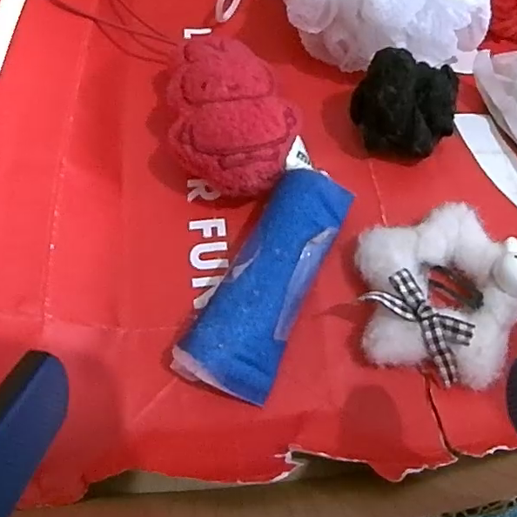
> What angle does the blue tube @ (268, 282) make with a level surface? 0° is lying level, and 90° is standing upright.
3 degrees
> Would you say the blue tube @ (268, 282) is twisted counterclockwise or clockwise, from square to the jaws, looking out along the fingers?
Clockwise
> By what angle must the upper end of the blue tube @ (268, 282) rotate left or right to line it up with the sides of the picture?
Turn it 28 degrees left
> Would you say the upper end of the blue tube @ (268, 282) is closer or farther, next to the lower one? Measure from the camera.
Farther
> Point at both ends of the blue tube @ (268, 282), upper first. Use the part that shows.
(325, 175) and (210, 389)
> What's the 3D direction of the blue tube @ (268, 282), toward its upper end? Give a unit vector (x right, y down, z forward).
x=0.46, y=-0.82, z=0.34
